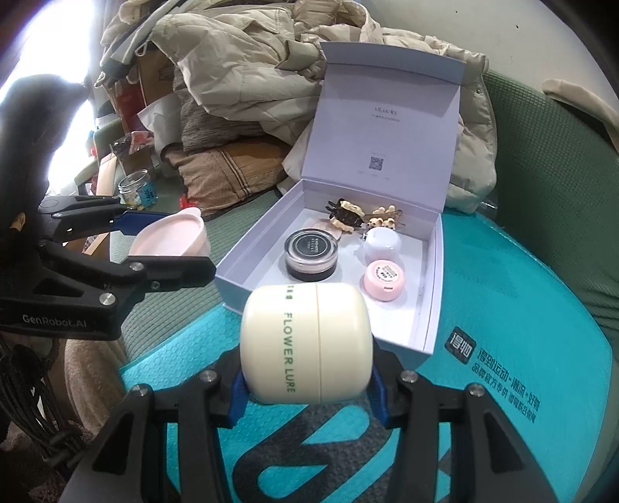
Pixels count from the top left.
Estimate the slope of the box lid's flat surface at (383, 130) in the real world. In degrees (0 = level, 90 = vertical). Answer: 56°
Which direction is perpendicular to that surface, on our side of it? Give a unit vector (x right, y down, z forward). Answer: x=-0.36, y=0.14, z=-0.92
